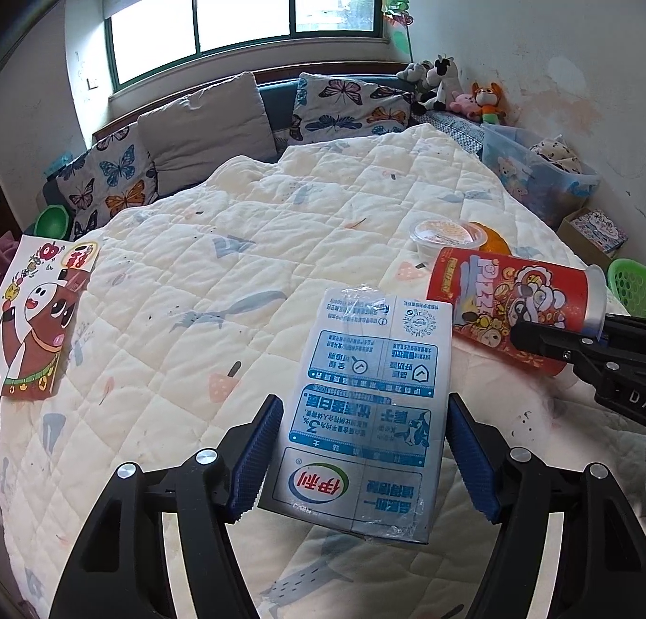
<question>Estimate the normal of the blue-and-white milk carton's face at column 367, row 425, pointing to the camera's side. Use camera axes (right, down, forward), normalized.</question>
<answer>x=-0.13, y=-0.58, z=-0.81</answer>
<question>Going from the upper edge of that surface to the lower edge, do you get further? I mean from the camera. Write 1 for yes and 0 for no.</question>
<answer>0</answer>
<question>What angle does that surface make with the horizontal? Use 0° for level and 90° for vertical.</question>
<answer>4 degrees.</answer>
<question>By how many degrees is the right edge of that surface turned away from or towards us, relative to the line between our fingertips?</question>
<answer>Towards us by 2 degrees.</answer>
